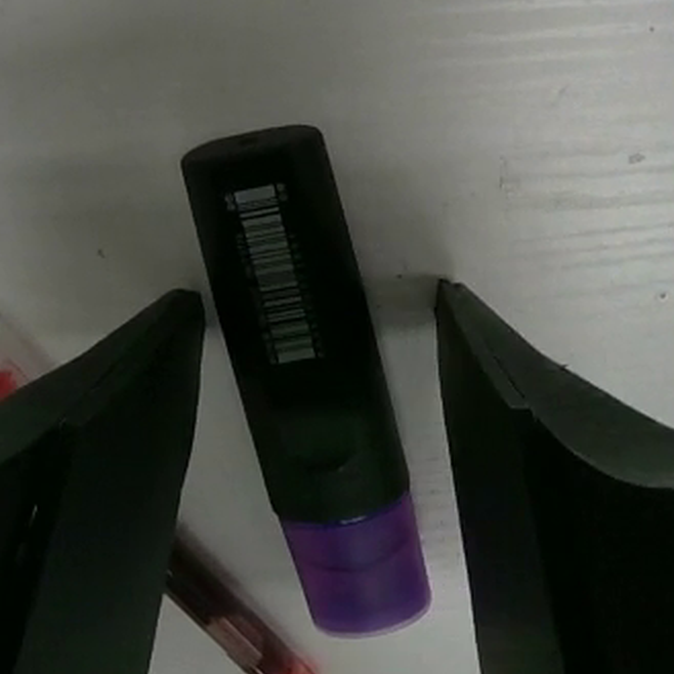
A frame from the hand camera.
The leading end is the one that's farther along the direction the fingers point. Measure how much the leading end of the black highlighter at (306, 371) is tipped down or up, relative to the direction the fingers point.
up by 54 degrees
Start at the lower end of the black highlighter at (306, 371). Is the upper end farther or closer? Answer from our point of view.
closer
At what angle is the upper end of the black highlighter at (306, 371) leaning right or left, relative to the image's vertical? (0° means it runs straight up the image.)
left by 15 degrees
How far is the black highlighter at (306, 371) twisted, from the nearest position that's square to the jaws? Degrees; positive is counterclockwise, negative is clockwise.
15
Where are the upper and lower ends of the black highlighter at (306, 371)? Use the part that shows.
(244, 133) and (375, 634)
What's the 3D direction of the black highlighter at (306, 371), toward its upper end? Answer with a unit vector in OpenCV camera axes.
[-0.22, -0.89, -0.39]
